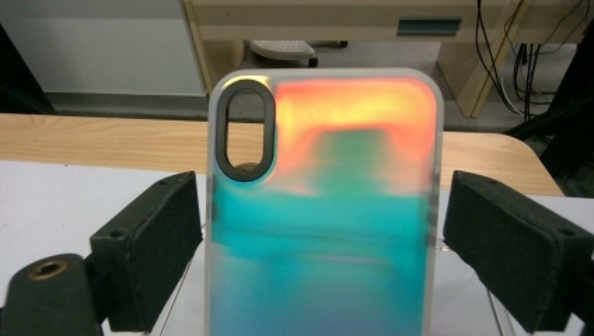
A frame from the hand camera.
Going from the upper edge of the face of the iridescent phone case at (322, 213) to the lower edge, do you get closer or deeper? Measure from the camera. Deeper
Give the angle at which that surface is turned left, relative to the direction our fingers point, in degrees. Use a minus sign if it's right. 2
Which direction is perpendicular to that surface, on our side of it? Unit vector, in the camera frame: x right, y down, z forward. x=-0.03, y=0.17, z=-0.98
